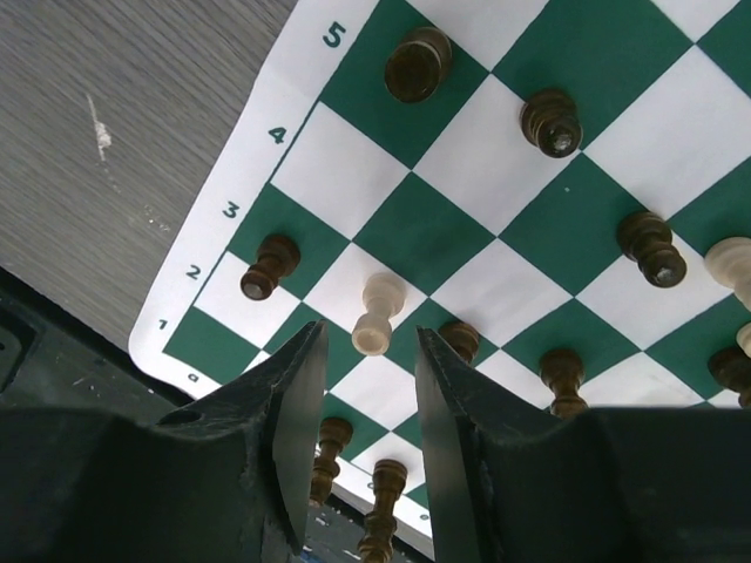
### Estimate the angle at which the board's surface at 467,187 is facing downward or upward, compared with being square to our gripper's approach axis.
17 degrees up

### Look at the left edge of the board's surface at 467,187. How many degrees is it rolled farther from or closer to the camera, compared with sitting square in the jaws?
10 degrees farther

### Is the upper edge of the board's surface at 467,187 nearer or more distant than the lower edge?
nearer

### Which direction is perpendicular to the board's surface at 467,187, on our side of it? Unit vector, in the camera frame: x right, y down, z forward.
[-0.19, 0.53, -0.83]

